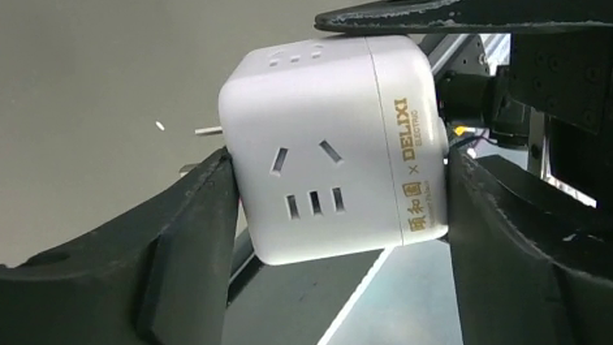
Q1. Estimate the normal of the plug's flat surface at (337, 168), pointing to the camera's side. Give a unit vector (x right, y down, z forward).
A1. x=-0.06, y=0.31, z=-0.95

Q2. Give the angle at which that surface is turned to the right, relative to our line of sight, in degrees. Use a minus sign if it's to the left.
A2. 0

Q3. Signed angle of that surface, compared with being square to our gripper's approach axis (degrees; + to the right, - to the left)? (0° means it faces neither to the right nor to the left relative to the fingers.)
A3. 1

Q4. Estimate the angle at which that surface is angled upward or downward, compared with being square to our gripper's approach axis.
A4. upward by 40 degrees

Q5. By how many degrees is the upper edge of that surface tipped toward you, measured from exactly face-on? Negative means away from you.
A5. 18

